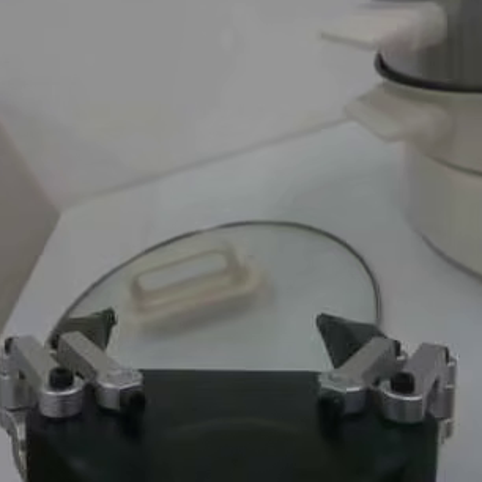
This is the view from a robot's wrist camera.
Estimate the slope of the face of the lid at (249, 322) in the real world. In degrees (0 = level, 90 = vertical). 1 degree.
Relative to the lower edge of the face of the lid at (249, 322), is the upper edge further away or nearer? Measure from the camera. Further away.
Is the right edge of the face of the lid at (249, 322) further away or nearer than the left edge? Nearer.
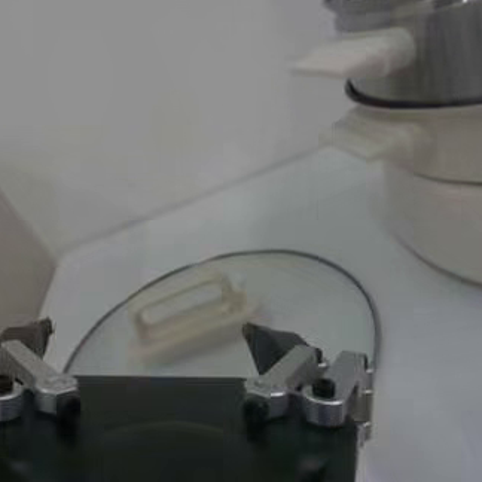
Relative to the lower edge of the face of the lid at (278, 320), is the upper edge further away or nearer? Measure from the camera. Further away.
